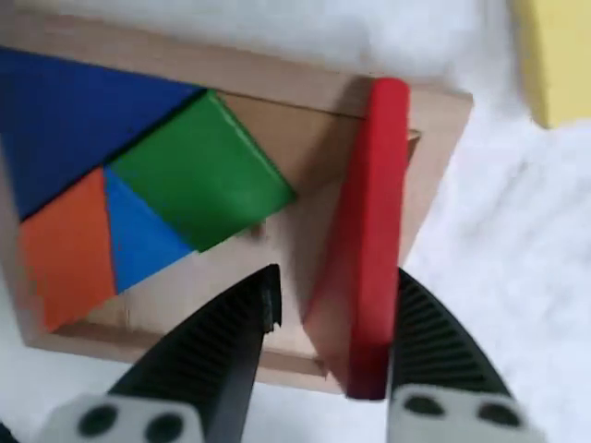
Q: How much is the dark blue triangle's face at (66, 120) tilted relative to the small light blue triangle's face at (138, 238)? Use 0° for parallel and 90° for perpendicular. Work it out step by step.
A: Normal (right, down, forward): [-0.04, 0.54, -0.84]
Other normal: [-0.05, 0.52, -0.85]
Result: 1°
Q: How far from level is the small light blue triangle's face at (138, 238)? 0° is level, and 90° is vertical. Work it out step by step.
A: Normal (right, down, forward): [-0.05, 0.52, -0.85]
Up: [-0.04, 0.55, -0.84]
Result: 2°
